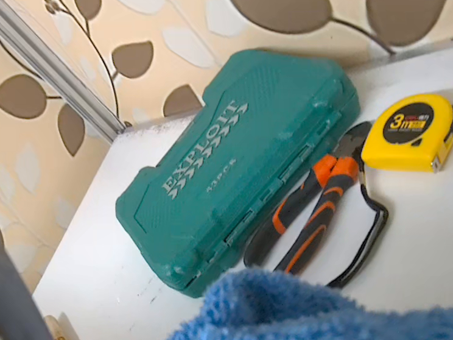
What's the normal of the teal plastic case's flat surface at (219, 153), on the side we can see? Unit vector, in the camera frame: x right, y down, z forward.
(-0.55, -0.62, -0.56)
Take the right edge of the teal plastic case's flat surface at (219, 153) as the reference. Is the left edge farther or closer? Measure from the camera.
farther
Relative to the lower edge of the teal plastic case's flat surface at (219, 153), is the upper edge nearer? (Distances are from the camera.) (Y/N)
N
